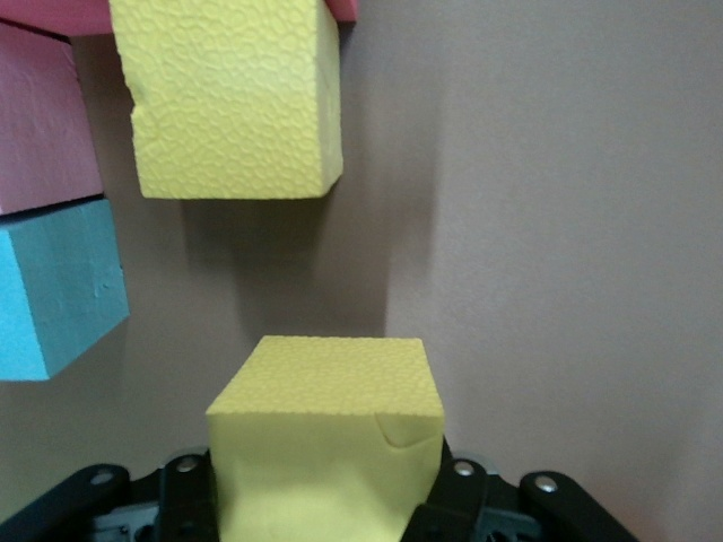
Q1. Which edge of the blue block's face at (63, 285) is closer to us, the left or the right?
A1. Left

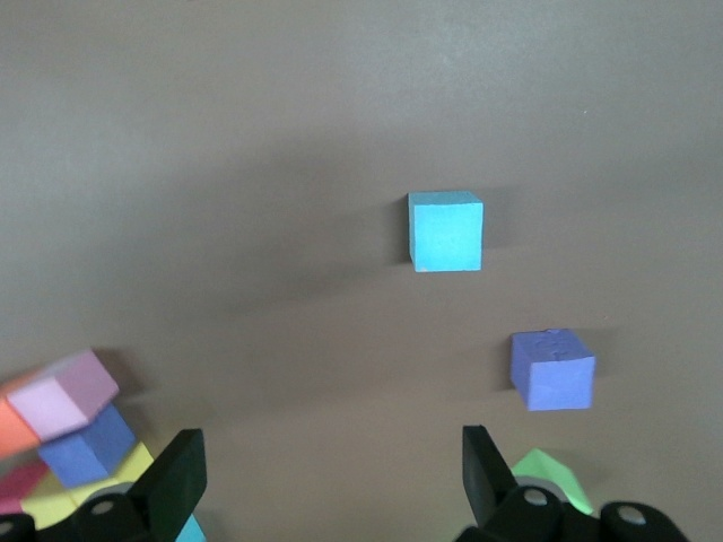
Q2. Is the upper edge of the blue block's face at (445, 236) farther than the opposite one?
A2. No

